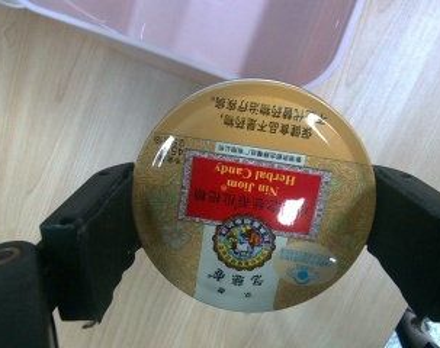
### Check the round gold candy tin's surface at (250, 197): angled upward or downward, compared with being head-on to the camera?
Downward

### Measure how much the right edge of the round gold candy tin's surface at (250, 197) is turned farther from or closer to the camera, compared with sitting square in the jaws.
Closer to the camera by 3 deg

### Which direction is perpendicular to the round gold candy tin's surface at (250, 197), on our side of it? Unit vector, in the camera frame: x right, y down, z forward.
(-0.05, 0.21, -0.98)

